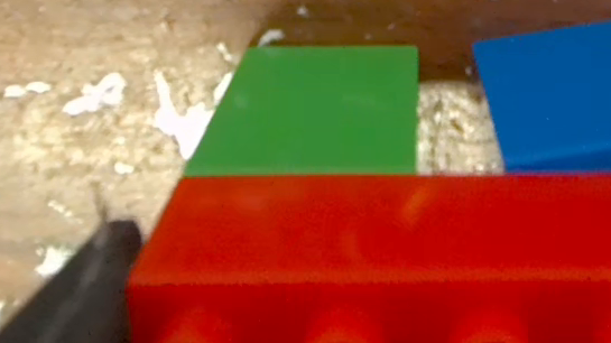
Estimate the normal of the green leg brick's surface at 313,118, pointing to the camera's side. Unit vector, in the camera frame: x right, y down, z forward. (-0.06, -0.85, -0.52)
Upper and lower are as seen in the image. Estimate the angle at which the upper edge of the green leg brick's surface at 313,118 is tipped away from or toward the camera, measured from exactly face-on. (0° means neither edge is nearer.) away by 62°
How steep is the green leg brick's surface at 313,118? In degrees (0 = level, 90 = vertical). 89°
